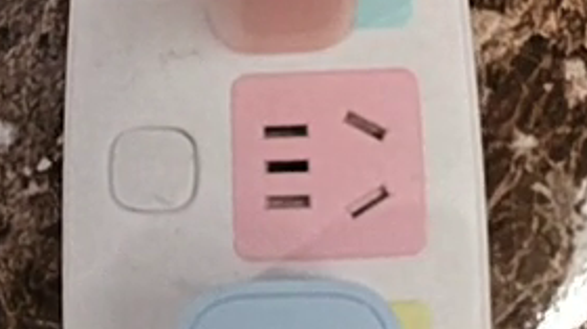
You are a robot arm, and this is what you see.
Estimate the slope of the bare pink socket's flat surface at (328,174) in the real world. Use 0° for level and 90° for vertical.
1 degree
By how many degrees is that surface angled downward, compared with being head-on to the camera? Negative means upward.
-5
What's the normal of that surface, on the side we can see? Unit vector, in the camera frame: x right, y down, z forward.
x=-0.01, y=-0.11, z=-0.99
